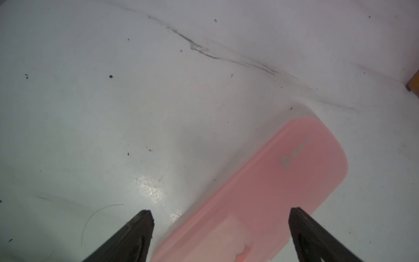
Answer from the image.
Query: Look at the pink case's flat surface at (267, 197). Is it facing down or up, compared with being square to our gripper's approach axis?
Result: Up
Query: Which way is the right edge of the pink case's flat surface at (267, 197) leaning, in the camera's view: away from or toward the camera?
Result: Away from the camera
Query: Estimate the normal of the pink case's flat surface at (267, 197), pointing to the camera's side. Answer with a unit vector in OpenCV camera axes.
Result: x=0.09, y=-0.01, z=-1.00
